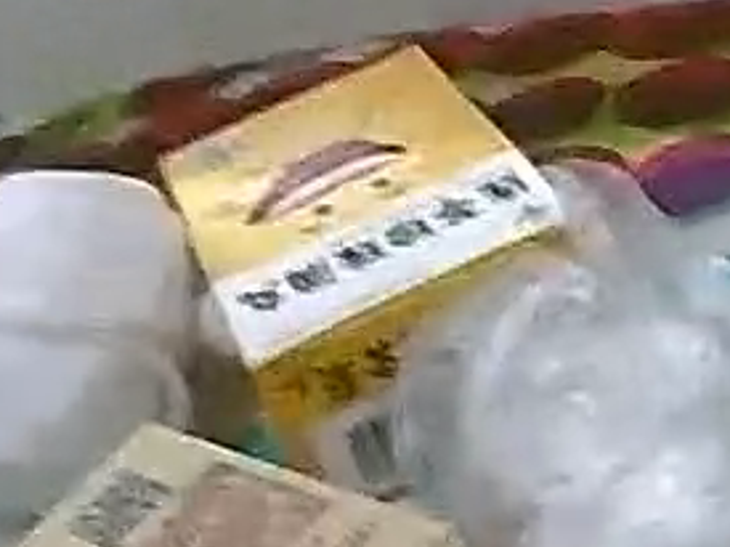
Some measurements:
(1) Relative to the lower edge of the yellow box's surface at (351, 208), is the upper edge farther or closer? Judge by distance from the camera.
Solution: Farther.
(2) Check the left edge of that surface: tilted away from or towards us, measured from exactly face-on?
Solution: Away.
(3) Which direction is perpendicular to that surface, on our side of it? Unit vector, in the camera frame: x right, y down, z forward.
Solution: x=-0.32, y=-0.82, z=-0.47
